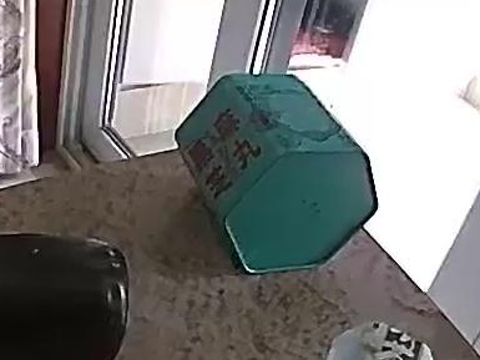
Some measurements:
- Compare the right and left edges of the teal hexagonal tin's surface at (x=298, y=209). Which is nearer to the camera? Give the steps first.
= Normal (right, down, forward): x=0.38, y=0.60, z=-0.71
Result: left
